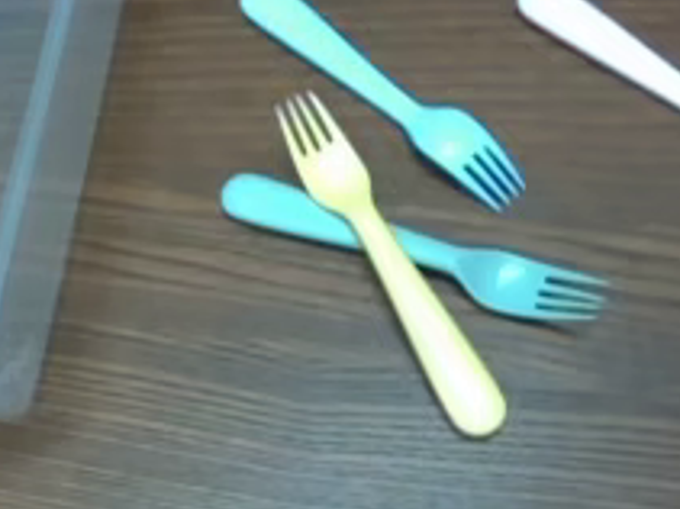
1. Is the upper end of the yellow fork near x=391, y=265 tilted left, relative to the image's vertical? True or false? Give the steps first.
Ends: upper x=290, y=98; lower x=493, y=434
Result: True
